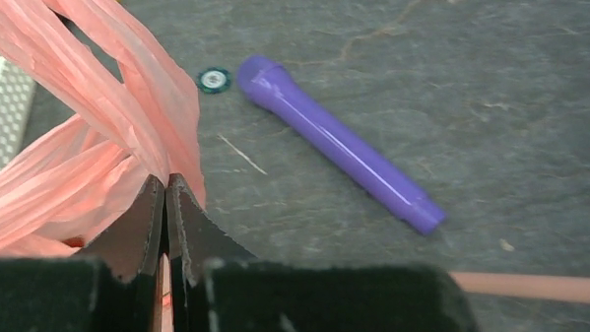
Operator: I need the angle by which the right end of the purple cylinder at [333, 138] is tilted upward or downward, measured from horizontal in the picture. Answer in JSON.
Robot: {"direction": "down", "degrees": 40}
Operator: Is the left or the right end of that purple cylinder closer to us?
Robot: Right
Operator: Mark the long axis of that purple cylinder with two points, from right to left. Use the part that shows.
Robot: [438, 225] and [242, 63]
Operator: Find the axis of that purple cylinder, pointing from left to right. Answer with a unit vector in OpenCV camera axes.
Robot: (0.70, 0.66, -0.28)
